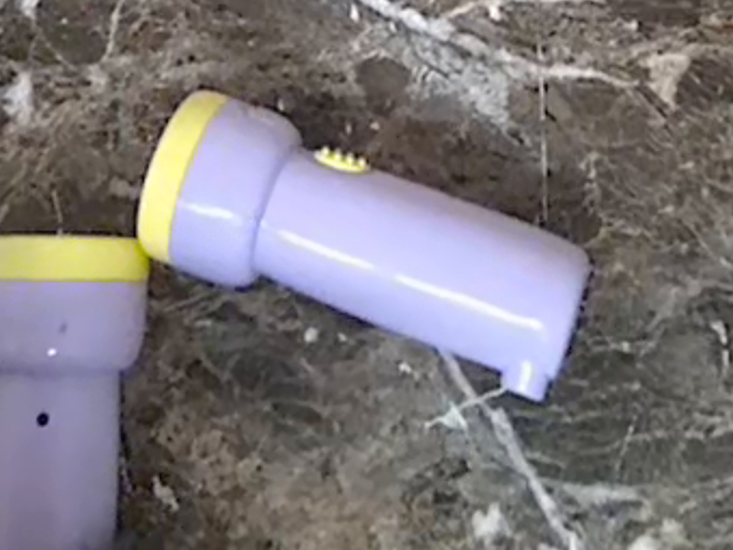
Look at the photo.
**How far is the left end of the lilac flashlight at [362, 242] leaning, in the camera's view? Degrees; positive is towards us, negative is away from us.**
-7

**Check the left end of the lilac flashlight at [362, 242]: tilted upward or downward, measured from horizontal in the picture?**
Up

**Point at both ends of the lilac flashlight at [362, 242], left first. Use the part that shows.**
[151, 162] and [574, 324]

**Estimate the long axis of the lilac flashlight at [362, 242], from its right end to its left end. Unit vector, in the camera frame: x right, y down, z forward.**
(-0.94, -0.33, 0.11)

